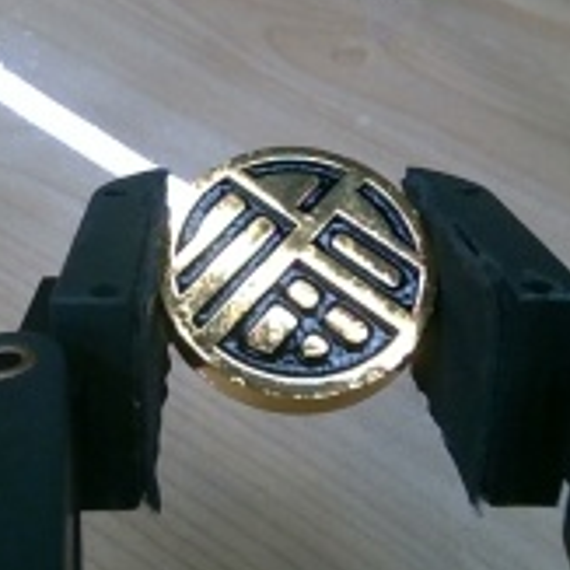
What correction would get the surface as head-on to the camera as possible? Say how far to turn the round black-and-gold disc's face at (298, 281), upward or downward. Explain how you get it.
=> Normal (right, down, forward): [0.00, -0.40, -0.92]
Result: Turn it 24 degrees down.
